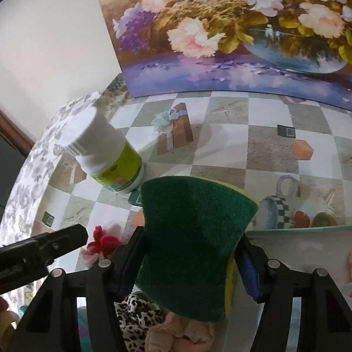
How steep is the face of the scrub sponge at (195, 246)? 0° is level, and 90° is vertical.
29°
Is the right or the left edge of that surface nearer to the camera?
the right edge
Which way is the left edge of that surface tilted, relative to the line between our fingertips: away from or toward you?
away from me
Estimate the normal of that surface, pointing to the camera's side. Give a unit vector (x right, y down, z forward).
x=-0.37, y=0.00, z=-0.93
